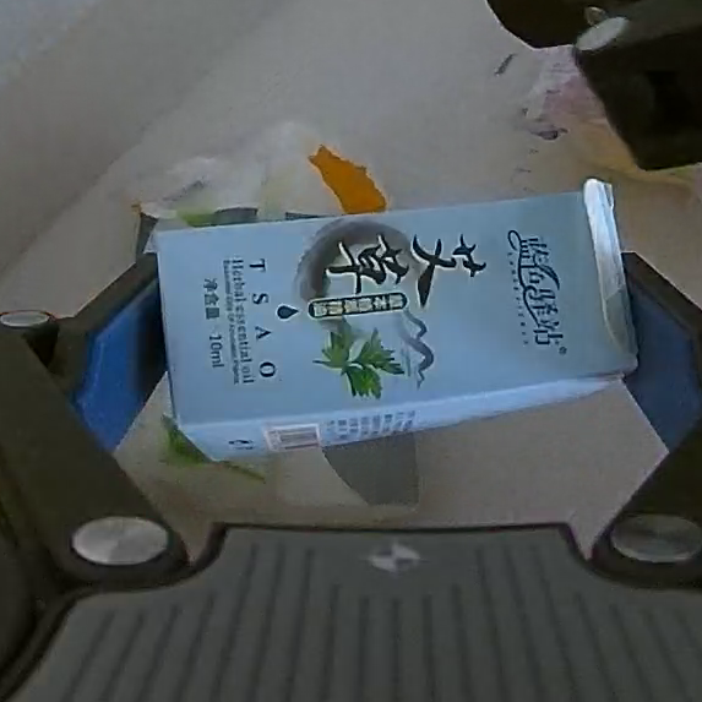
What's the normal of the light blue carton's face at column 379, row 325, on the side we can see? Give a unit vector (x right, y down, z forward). x=-0.04, y=-0.08, z=-1.00
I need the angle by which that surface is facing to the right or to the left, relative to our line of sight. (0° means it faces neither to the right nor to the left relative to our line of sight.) 0 deg
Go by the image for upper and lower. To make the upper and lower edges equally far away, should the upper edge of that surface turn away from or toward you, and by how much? Turn it 6 deg toward me
